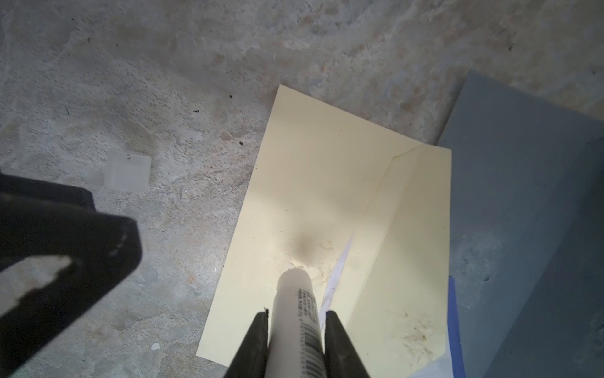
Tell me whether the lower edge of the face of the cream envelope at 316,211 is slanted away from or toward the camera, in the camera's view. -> away
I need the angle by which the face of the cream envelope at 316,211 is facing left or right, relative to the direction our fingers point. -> left by 4 deg
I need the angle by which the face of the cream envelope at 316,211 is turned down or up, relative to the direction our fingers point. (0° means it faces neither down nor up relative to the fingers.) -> up by 17 deg
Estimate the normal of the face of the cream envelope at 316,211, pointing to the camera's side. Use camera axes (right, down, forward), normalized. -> [-0.01, 0.10, -0.99]
